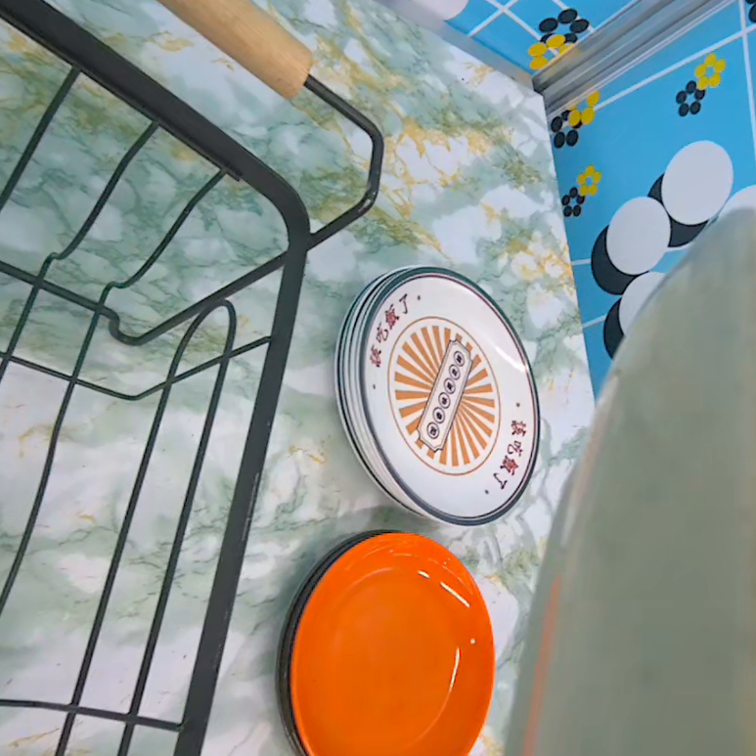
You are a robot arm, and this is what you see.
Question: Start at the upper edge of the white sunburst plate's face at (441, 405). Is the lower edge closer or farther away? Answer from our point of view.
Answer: closer

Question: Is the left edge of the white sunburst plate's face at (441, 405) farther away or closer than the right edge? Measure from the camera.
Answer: closer

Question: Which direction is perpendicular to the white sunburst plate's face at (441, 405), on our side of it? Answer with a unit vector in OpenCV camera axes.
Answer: x=0.61, y=-0.25, z=-0.75

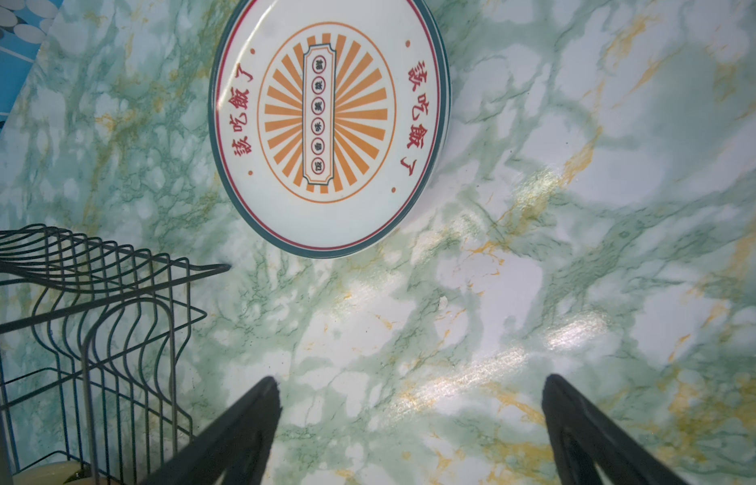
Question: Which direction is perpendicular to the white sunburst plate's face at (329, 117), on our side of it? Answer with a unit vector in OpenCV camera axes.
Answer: x=-0.41, y=0.13, z=-0.90

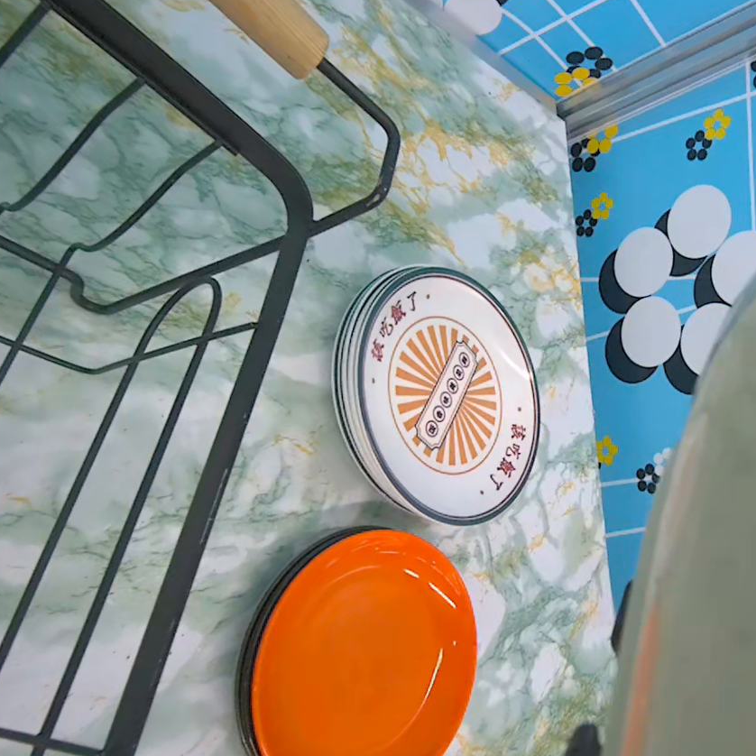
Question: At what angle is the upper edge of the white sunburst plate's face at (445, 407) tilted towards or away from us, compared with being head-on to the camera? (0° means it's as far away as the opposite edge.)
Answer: away by 12 degrees

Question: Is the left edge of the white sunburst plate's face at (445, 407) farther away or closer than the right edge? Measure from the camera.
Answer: closer

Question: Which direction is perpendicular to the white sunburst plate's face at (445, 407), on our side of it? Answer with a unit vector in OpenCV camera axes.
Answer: x=0.61, y=-0.18, z=-0.77

